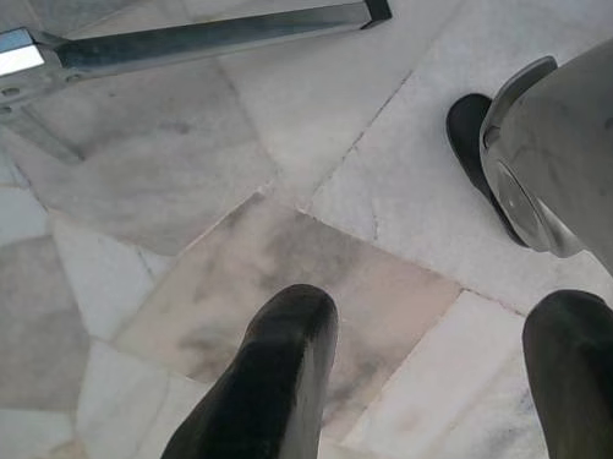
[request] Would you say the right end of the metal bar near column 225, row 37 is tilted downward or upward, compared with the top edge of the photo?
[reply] Up
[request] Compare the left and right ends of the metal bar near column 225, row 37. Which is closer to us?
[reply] Left
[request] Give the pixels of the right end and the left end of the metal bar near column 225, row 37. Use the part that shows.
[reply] column 372, row 16 and column 59, row 61
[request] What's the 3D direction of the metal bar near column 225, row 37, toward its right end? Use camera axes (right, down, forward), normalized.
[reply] [0.64, -0.39, 0.67]
